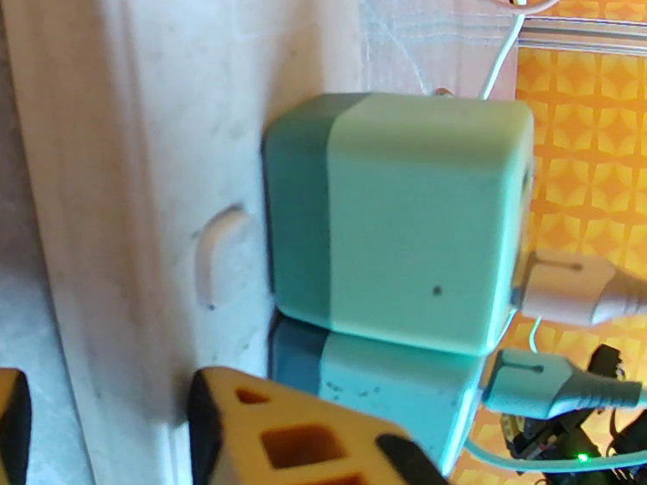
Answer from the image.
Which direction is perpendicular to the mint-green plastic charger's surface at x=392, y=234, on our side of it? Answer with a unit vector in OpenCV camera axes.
[-0.35, 0.46, -0.82]
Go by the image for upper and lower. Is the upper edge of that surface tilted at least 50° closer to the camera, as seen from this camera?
no
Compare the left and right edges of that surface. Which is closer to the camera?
the right edge
